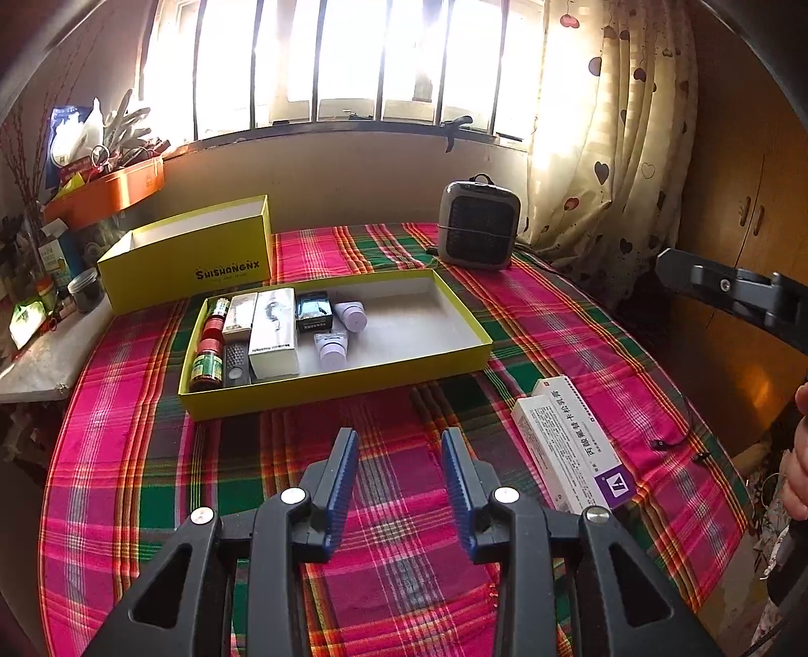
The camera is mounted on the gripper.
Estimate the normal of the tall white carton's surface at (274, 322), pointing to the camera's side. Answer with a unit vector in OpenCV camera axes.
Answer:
[0.09, -0.79, -0.60]
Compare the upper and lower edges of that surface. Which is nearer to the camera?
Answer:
Lower
